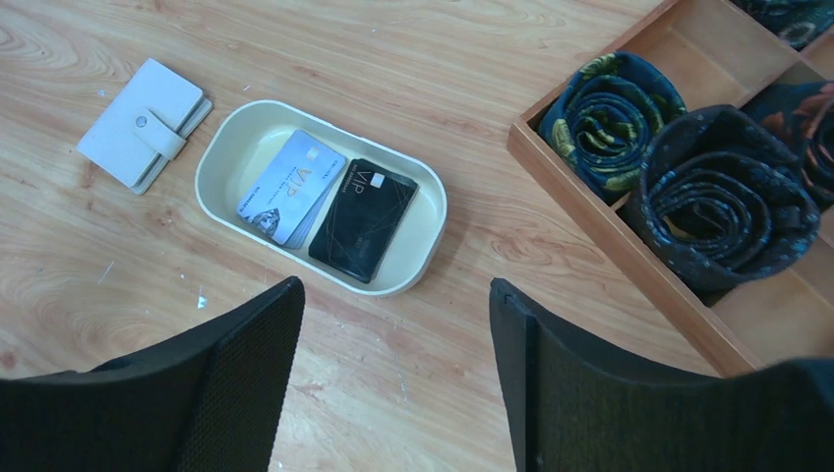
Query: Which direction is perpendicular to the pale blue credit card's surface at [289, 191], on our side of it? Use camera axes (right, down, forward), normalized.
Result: x=-0.10, y=-0.22, z=-0.97
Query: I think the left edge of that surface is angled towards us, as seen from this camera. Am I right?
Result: no
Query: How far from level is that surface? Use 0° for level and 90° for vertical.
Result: 1 degree
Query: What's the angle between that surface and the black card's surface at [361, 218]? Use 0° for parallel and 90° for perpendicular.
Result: 1 degree
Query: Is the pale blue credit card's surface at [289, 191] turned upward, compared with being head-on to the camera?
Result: yes
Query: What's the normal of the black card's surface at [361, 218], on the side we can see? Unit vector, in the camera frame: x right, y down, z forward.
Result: x=-0.09, y=-0.21, z=-0.97
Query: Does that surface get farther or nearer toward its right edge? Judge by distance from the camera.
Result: nearer
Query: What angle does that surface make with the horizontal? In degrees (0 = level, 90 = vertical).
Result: 1 degree
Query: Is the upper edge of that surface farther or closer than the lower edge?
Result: farther
